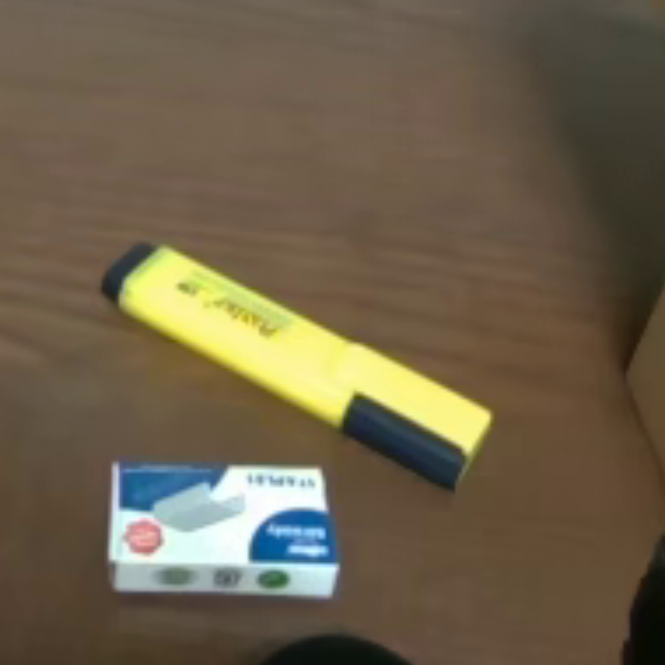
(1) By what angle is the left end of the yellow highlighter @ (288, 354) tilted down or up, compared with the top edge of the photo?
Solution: Up by 28°.
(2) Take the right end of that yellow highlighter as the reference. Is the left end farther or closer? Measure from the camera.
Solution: Farther.
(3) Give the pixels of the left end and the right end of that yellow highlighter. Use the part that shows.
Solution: (113, 261) and (475, 453)
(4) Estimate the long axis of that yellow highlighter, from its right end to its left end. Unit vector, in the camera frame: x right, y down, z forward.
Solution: x=-0.86, y=-0.44, z=0.25
